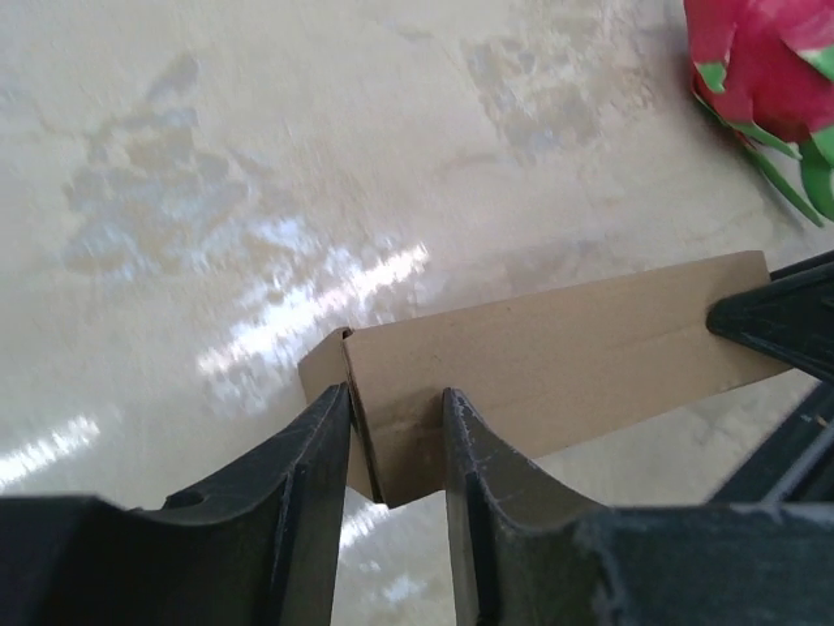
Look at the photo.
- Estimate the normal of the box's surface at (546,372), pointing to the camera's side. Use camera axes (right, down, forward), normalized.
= [0.34, -0.17, -0.93]
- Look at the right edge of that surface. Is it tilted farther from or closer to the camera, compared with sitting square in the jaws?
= farther from the camera
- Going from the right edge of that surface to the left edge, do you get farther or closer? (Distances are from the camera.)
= closer
